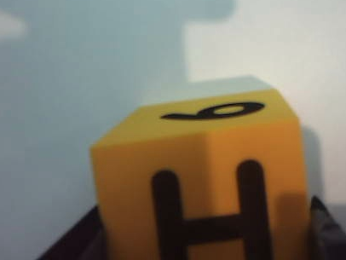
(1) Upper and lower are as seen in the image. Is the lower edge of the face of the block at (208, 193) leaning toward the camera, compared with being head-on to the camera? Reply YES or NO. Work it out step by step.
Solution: Normal (right, down, forward): (-0.16, 0.24, -0.96)
Result: NO
